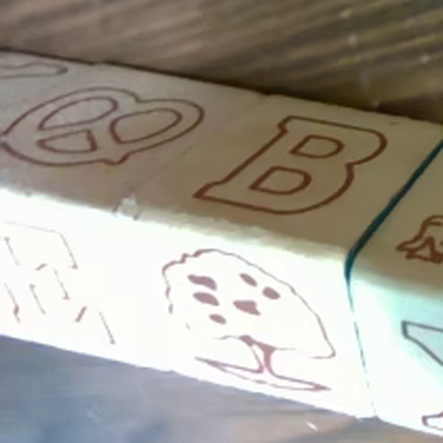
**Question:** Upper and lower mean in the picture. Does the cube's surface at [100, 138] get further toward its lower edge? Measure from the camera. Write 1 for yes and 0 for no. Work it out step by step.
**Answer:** Normal (right, down, forward): [-0.30, -0.73, -0.61]
Result: 0

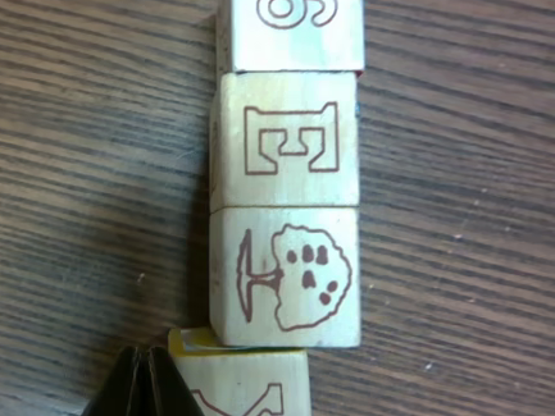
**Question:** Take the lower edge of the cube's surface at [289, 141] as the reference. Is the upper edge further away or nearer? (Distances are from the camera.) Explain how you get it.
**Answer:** Normal (right, down, forward): [0.26, -0.10, -0.96]
Result: further away

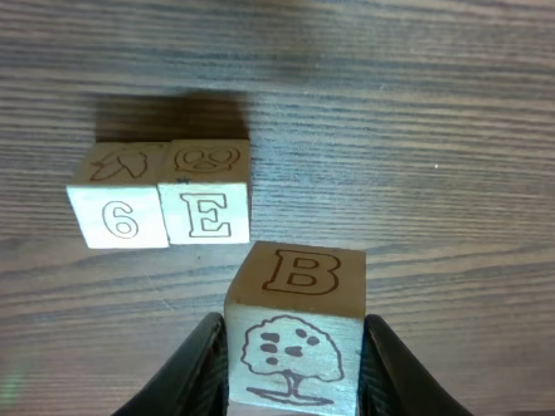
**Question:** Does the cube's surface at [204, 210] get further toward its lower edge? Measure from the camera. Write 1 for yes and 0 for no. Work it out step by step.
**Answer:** Normal (right, down, forward): [0.03, 0.63, -0.78]
Result: 1

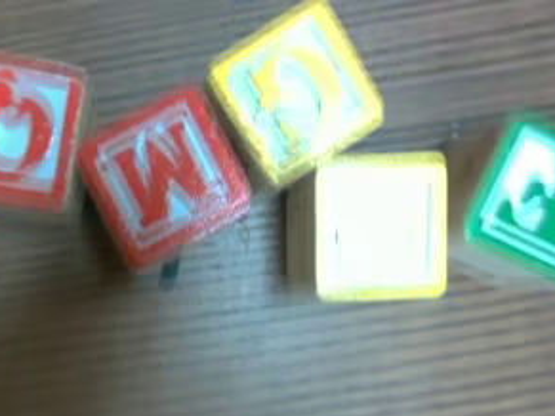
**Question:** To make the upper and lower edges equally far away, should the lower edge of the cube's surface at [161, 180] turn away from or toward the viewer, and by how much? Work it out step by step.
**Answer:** Normal (right, down, forward): [0.19, -0.08, -0.98]
Result: turn it 7° away from the viewer

